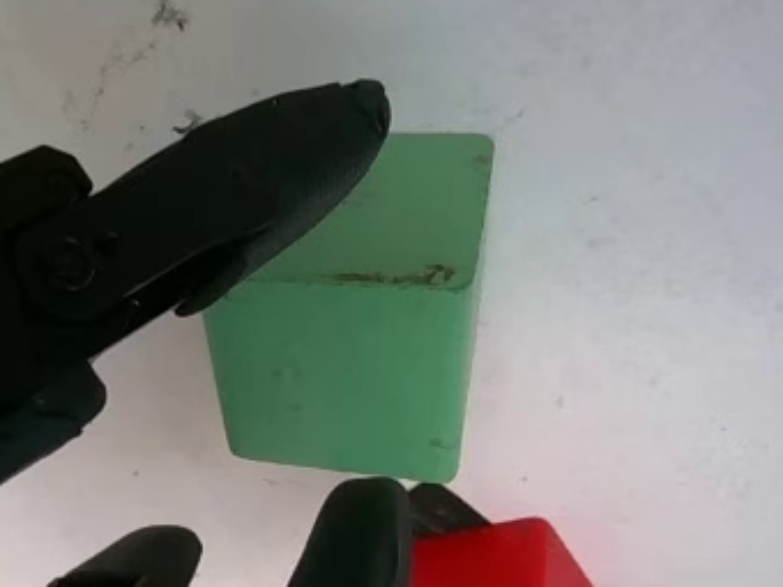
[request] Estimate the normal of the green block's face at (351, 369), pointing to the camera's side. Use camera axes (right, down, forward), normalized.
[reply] (-0.18, 0.57, -0.80)
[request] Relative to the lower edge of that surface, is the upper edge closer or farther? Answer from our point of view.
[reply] Closer
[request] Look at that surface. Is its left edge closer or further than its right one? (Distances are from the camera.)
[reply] Further
